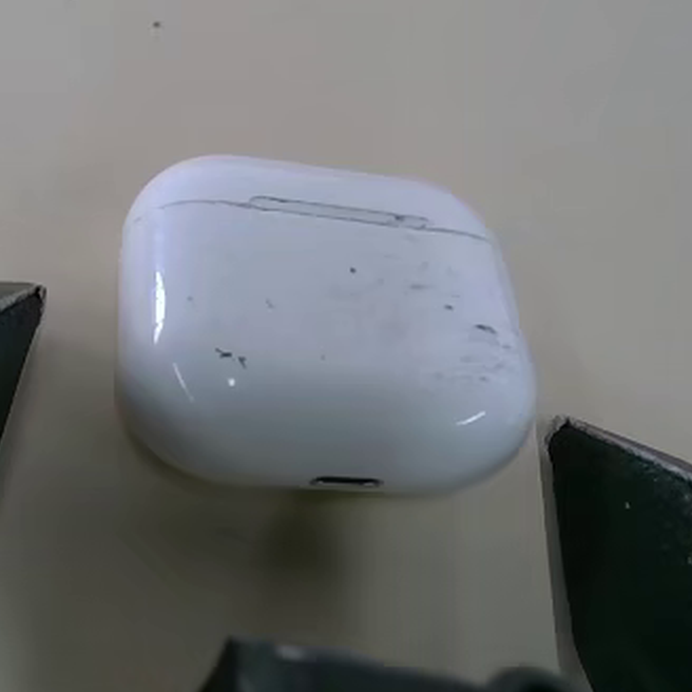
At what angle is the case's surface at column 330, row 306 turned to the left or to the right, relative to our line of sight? 14° right.
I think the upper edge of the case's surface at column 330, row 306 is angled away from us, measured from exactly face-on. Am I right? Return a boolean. True
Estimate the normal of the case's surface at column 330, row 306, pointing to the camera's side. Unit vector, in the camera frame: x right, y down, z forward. (0.21, -0.56, -0.80)
